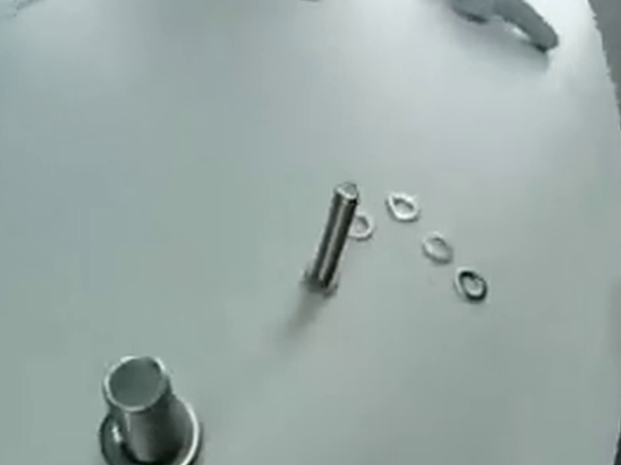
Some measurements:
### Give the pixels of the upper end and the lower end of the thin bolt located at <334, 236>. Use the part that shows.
<350, 182> and <317, 290>

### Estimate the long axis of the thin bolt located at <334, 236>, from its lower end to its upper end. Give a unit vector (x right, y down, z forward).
(0.17, -0.64, -0.75)

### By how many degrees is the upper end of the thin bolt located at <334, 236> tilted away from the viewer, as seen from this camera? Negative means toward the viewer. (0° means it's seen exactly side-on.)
-49

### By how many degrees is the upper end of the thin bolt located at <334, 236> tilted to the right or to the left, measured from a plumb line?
0 degrees

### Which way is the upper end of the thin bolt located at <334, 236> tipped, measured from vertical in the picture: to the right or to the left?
to the right

